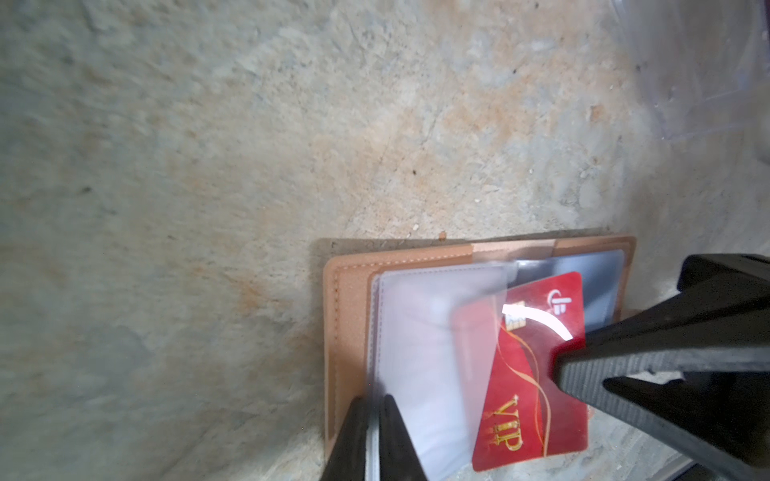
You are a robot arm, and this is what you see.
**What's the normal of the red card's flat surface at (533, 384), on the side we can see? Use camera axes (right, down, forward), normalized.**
x=0.19, y=0.16, z=-0.97

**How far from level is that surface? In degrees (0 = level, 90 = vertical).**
13°.

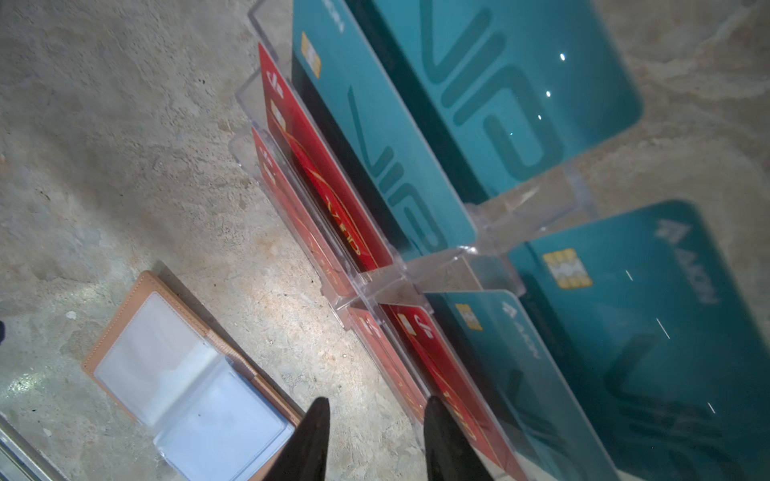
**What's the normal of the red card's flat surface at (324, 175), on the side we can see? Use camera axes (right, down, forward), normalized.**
x=-0.74, y=0.51, z=-0.43

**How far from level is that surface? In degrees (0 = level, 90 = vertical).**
57°.

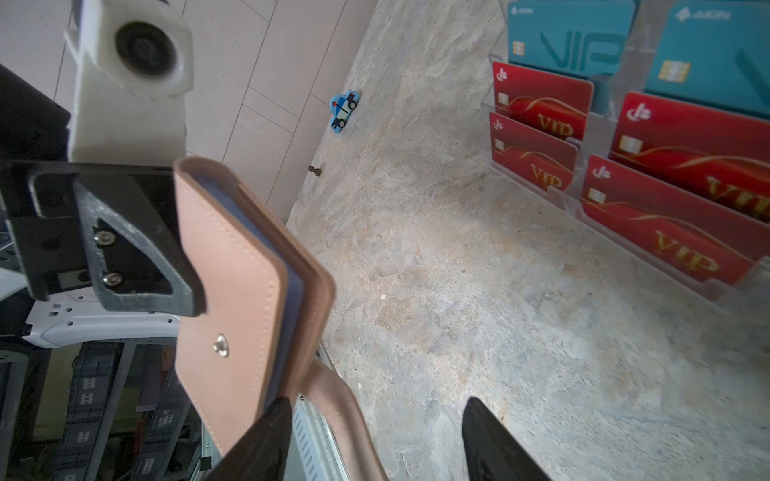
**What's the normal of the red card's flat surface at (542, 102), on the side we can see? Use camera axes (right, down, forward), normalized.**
x=-0.85, y=0.53, z=-0.06

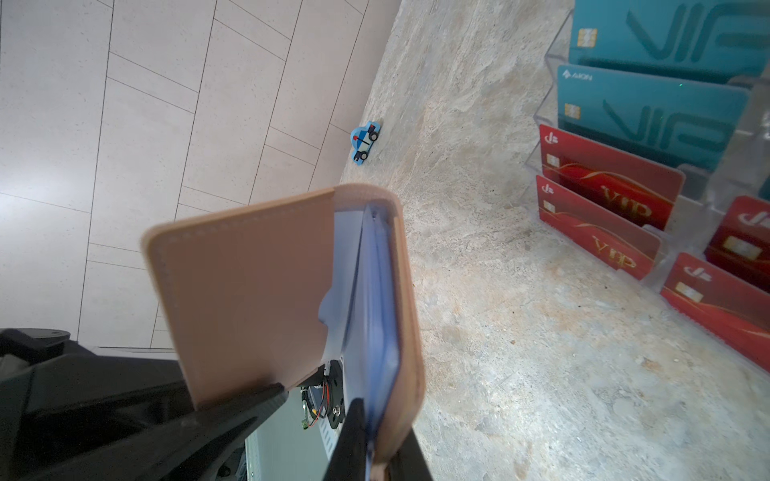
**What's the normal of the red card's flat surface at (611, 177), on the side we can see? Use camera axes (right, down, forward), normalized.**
x=-0.80, y=0.59, z=0.03

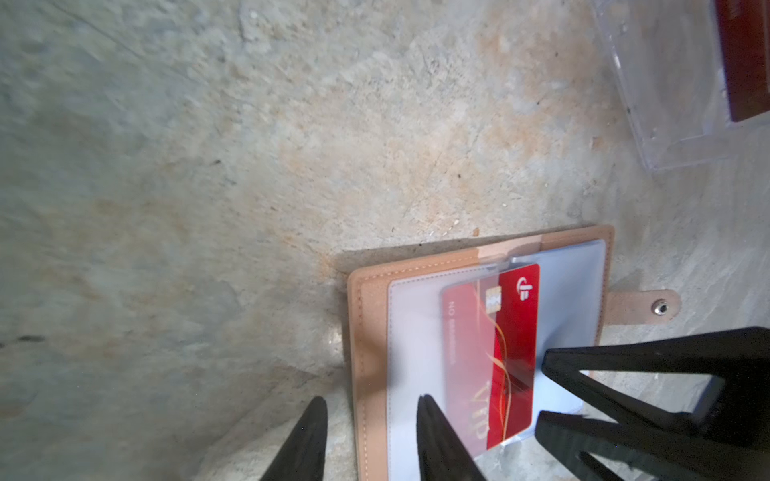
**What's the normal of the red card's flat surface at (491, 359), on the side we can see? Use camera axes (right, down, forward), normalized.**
x=0.39, y=0.12, z=-0.91

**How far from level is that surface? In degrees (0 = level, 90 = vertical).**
3°.

